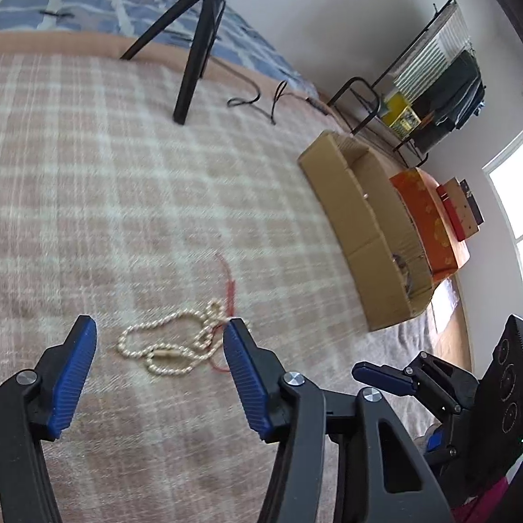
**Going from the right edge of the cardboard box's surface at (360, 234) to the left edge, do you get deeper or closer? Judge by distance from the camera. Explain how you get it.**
Normal (right, down, forward): x=-0.75, y=0.17, z=-0.64
Result: deeper

